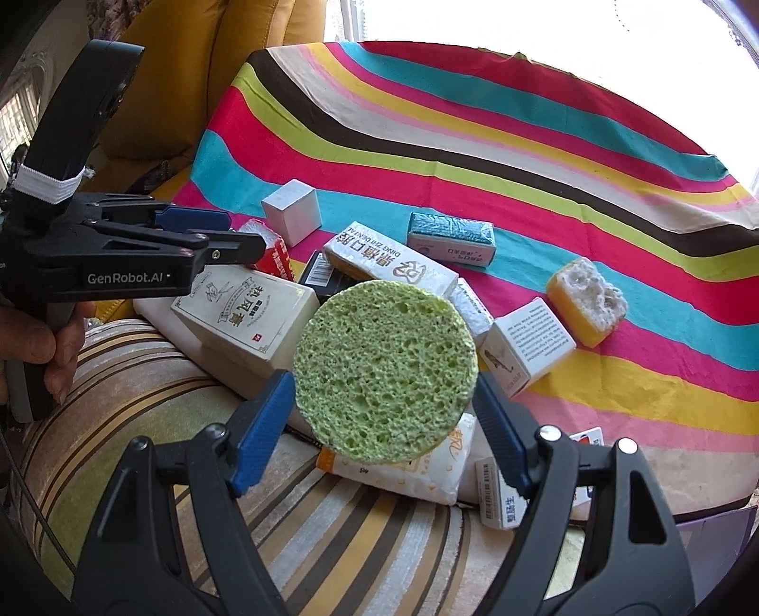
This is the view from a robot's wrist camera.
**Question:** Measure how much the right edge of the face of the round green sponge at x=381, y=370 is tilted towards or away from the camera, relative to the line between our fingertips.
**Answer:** towards by 11 degrees

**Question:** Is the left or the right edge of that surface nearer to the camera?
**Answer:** right

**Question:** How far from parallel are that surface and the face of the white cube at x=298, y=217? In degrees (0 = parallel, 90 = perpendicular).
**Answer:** 88 degrees

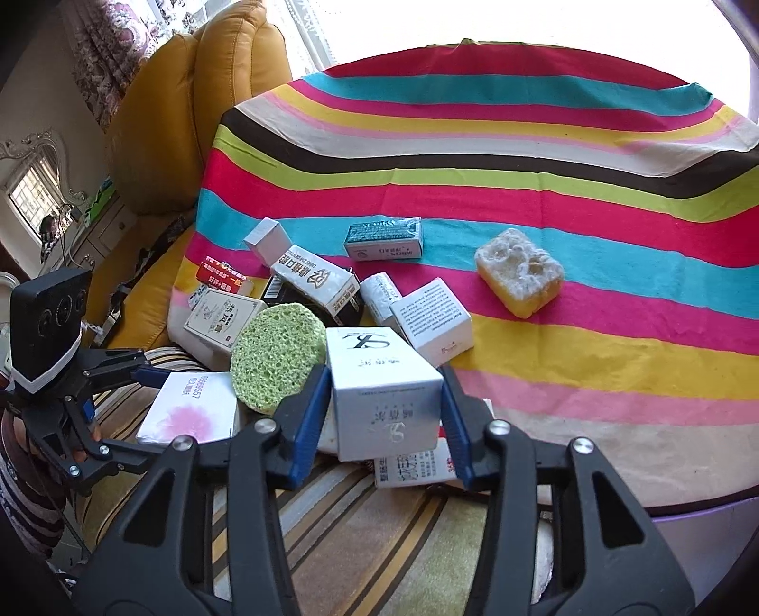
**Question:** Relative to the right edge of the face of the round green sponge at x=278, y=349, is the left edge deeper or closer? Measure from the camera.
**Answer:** deeper

